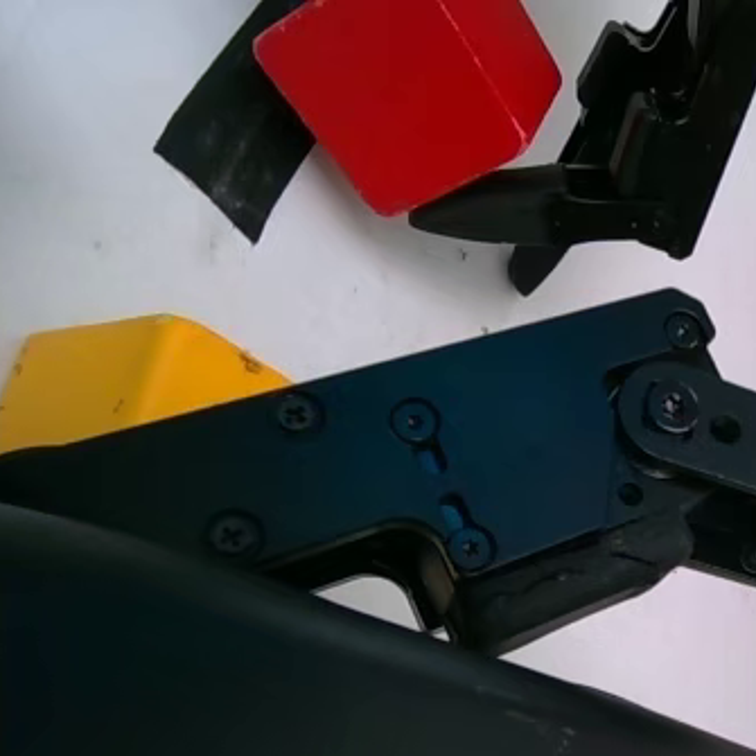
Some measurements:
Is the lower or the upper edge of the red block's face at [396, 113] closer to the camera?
Upper.
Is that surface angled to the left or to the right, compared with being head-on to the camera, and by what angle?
16 degrees left.
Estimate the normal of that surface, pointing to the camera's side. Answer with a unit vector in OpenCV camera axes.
x=-0.27, y=0.53, z=-0.80
